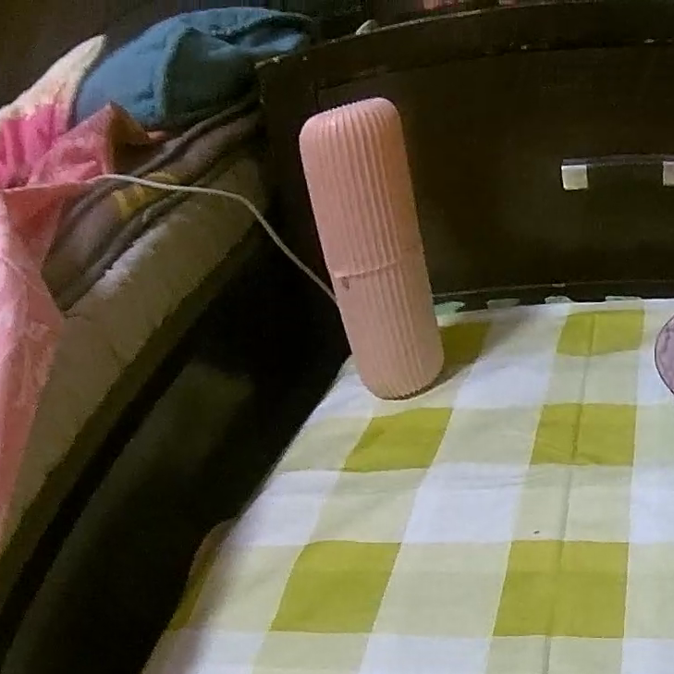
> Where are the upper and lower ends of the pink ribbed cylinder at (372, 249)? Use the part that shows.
(349, 104) and (405, 397)
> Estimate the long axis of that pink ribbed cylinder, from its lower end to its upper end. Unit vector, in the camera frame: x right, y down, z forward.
x=-0.27, y=-0.88, z=-0.39
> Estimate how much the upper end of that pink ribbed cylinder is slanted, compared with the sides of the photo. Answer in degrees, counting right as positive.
-11
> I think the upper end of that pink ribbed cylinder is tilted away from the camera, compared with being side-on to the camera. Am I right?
Nope
